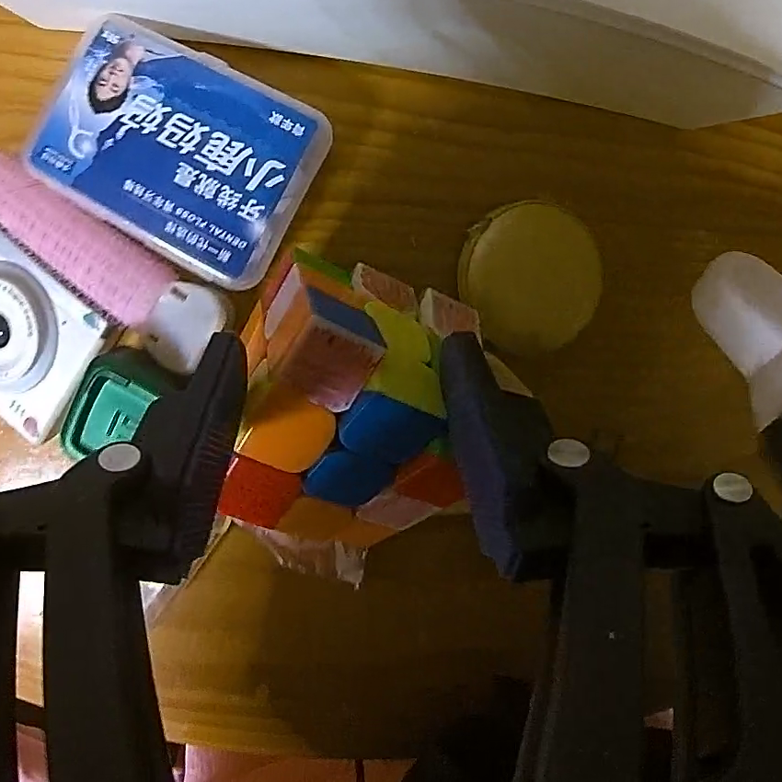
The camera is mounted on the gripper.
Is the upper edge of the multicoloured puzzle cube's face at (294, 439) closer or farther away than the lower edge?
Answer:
closer
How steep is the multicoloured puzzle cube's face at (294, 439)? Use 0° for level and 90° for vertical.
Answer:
17°
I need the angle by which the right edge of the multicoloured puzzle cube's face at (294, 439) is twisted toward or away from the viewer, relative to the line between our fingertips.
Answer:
toward by 1°
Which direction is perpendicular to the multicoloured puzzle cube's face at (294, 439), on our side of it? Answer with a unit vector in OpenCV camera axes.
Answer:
(0.08, 0.51, -0.85)
